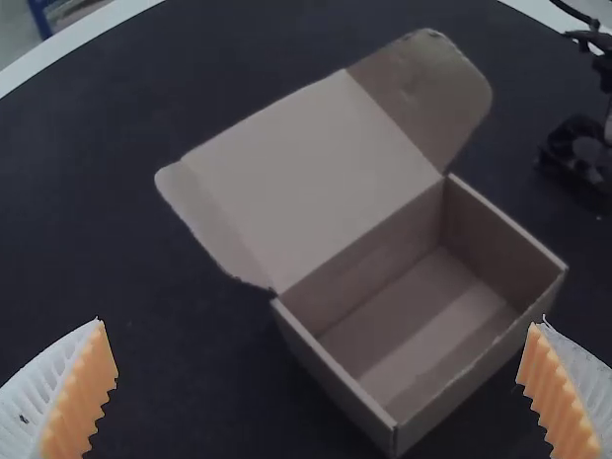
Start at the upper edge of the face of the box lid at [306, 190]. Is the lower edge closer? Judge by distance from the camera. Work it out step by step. Normal (right, down, forward): [0.17, -0.35, -0.92]
Result: Yes.
